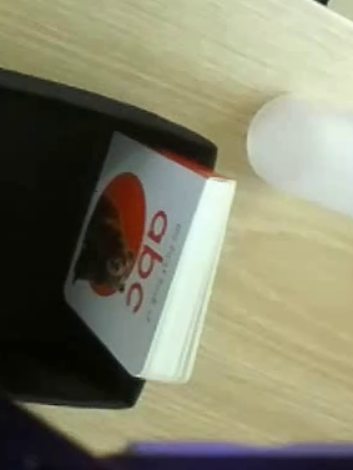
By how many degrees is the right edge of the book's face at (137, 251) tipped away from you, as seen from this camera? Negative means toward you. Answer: -63
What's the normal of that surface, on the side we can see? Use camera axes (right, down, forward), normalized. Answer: (-0.86, -0.19, -0.48)
